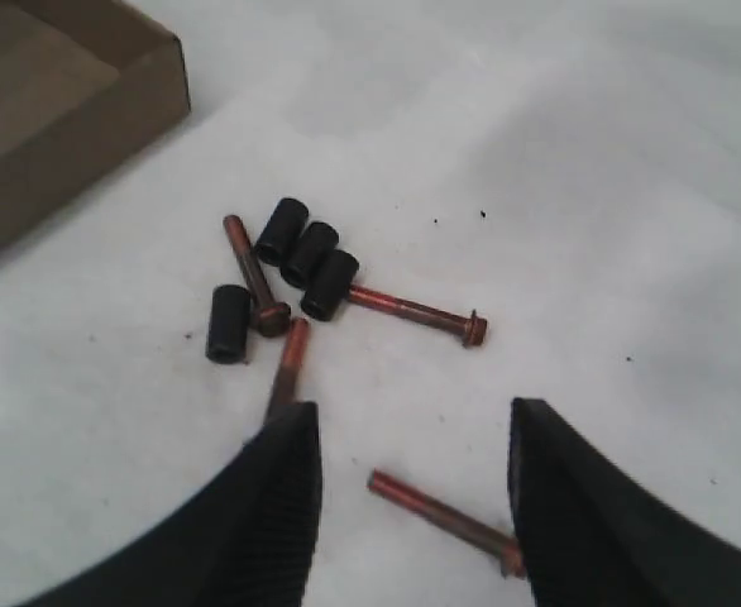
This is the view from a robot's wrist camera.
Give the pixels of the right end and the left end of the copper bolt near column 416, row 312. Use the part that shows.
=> column 485, row 334 and column 348, row 292
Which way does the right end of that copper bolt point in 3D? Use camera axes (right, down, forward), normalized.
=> (0.95, 0.29, -0.10)
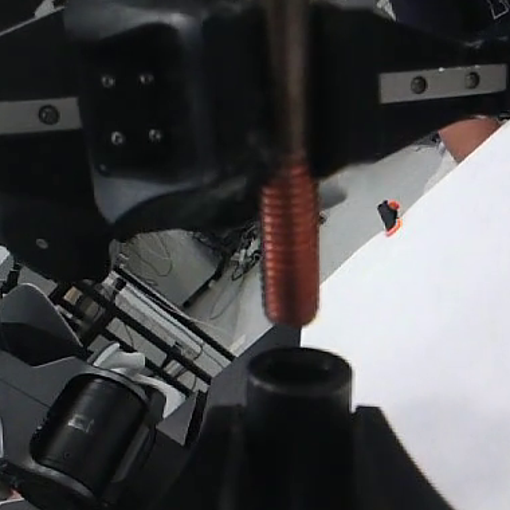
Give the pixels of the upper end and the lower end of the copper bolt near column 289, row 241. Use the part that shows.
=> column 288, row 155 and column 291, row 326
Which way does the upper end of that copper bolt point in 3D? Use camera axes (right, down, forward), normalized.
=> (-0.04, -0.93, -0.37)
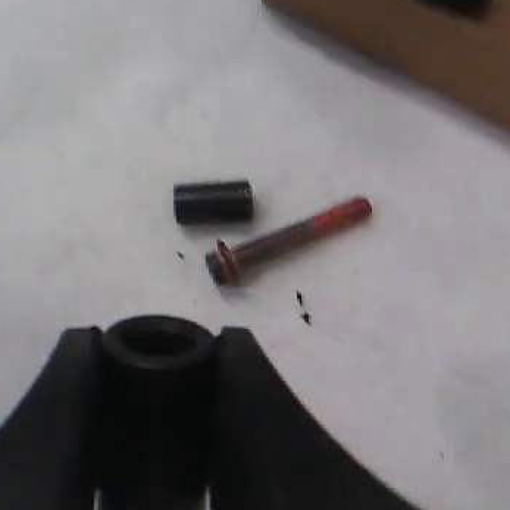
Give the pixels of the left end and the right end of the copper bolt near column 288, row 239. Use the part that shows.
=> column 209, row 271 and column 371, row 205
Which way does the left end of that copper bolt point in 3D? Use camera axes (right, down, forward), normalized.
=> (-0.91, 0.38, -0.16)
